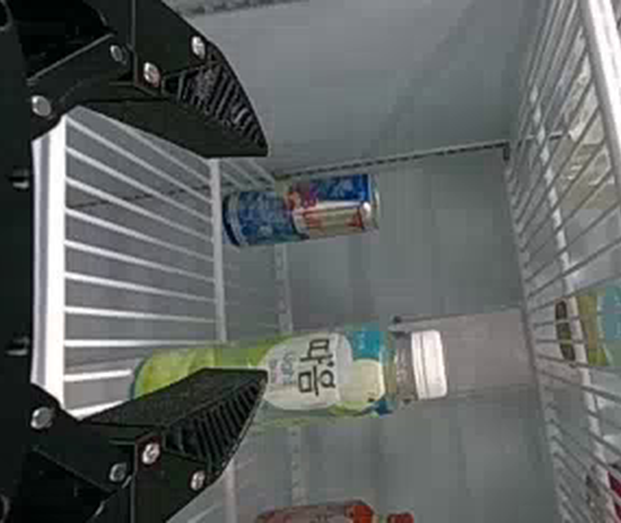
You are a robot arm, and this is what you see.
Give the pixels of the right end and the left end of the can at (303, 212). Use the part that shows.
(378, 200) and (223, 224)

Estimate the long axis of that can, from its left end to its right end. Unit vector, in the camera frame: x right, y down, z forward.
(0.95, -0.15, -0.27)

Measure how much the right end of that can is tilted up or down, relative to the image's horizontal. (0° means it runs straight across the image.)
9 degrees up

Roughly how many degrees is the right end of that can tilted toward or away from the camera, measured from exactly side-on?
16 degrees toward

